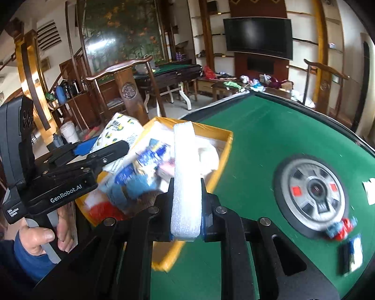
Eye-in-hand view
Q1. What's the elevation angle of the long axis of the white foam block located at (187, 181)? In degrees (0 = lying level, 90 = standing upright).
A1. 8°

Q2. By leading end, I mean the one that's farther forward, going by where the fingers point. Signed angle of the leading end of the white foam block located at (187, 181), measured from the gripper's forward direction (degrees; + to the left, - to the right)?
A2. 1

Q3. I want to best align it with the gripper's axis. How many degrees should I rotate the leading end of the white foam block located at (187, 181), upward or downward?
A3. turn it downward by 32°

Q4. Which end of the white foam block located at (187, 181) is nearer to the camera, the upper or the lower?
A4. the lower end

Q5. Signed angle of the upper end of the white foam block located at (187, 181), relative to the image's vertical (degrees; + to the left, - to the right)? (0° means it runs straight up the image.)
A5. 1

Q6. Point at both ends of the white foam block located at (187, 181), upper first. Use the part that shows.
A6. (185, 121) and (188, 240)

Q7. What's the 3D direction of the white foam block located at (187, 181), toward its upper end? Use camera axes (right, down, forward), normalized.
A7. x=-0.02, y=-0.74, z=0.67

